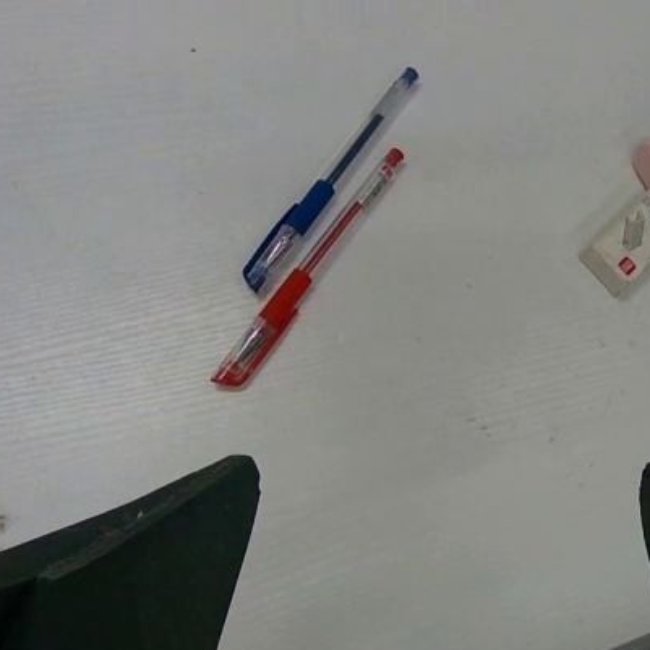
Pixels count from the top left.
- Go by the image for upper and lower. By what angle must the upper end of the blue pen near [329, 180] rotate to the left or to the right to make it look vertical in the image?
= turn it 38 degrees left
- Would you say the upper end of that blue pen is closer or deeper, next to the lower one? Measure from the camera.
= deeper
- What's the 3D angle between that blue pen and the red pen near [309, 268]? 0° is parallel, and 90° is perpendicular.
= 1 degree
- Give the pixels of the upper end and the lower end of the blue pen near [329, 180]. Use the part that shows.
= [415, 69] and [248, 285]
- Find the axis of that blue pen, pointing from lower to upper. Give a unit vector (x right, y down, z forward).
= (0.54, -0.79, 0.30)
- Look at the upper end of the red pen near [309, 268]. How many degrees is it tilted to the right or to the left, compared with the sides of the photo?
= 36 degrees right
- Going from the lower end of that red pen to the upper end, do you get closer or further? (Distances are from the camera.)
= further
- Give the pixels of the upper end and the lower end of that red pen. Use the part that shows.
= [398, 149] and [222, 387]
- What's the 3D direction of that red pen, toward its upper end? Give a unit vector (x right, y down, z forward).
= (0.55, -0.79, 0.27)
